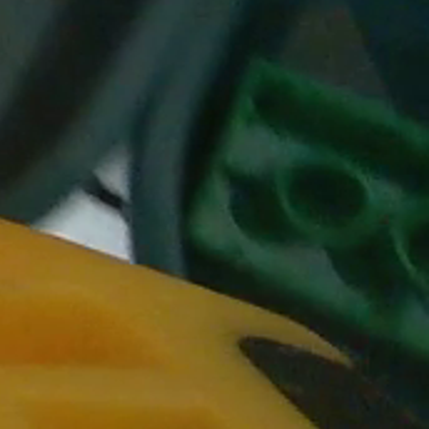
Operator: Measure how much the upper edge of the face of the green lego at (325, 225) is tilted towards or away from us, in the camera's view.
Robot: Away by 8°.
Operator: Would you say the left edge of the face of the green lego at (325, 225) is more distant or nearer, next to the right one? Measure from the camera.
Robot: Nearer.
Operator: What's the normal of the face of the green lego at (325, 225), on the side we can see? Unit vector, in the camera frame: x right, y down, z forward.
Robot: x=0.27, y=-0.12, z=-0.96
